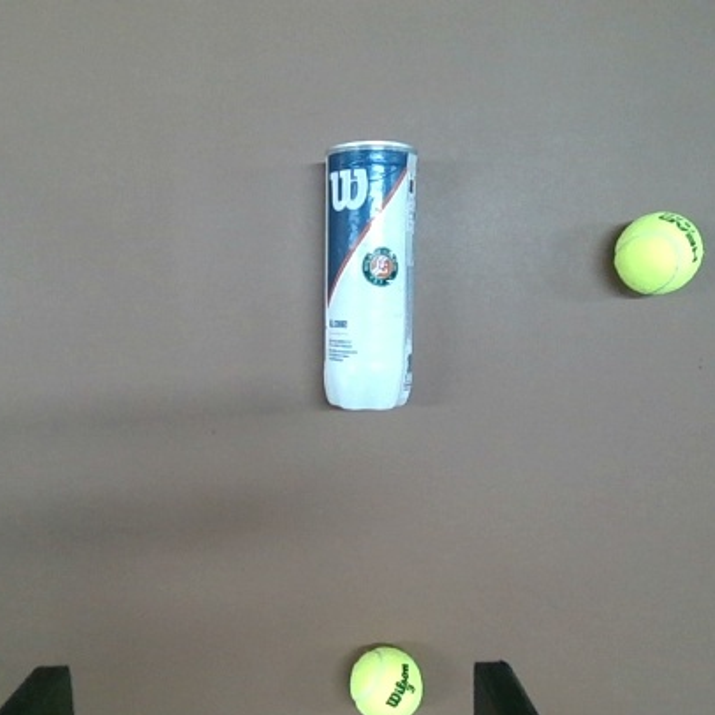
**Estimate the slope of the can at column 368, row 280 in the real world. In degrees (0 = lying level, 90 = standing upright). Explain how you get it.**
Ends: lower column 365, row 409; upper column 371, row 141
Axis, upper to lower (right, down, forward): [-0.02, 1.00, 0.07]
Up: [0.03, 0.09, -1.00]
Result: 1°.

